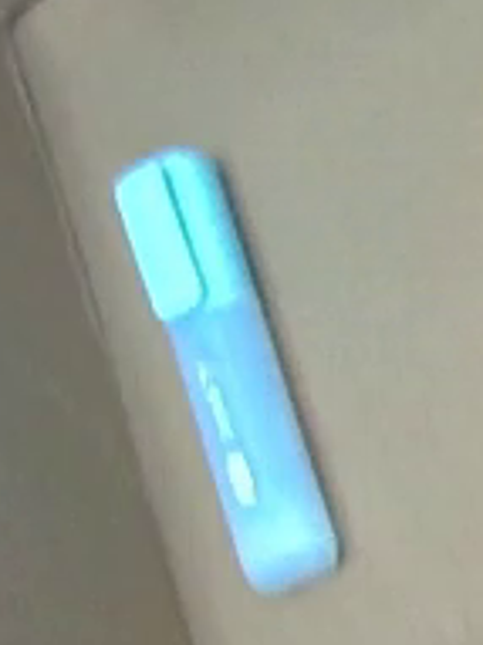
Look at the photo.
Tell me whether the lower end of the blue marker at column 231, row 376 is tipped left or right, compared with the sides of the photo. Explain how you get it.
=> Ends: lower column 303, row 586; upper column 154, row 152
Result: Right
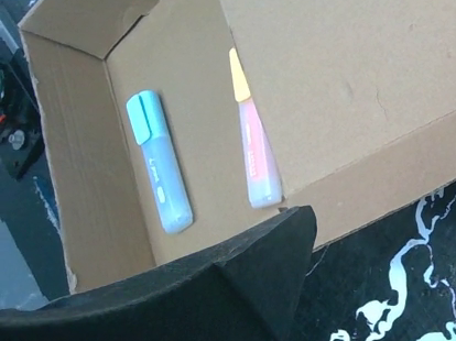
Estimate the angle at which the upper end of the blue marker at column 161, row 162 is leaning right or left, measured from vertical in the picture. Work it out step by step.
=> Ends: upper column 138, row 91; lower column 183, row 230
Result: Left by 18 deg
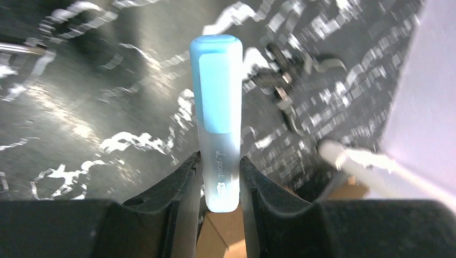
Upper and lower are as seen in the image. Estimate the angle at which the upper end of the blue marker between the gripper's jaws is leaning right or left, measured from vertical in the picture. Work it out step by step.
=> Ends: upper column 217, row 35; lower column 222, row 212
Result: Left by 2 deg
